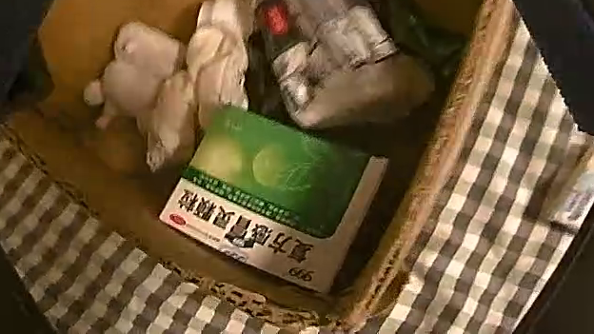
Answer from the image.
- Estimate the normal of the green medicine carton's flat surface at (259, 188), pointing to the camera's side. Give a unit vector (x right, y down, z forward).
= (-0.20, -0.07, -0.98)
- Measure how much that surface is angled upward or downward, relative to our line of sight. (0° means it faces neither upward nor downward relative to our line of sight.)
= Up by 2°
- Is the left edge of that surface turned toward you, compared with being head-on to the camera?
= Nope
